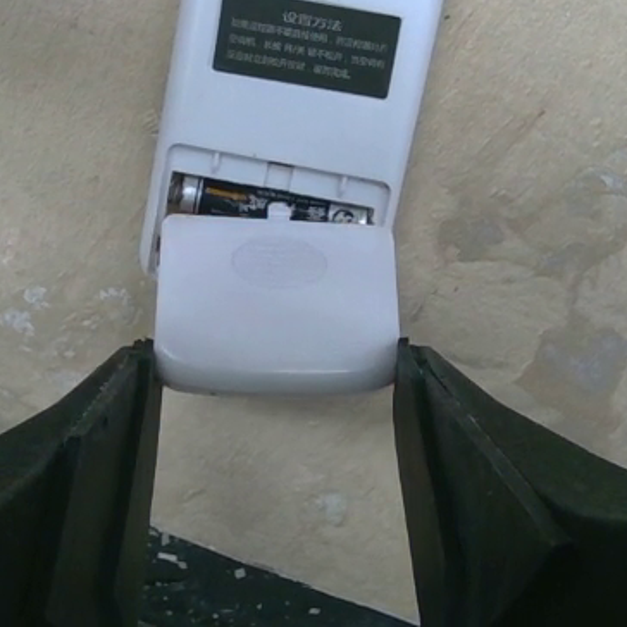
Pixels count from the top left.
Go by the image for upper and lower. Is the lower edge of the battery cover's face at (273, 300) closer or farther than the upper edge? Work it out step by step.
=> Normal (right, down, forward): (0.17, -0.26, -0.95)
Result: Closer
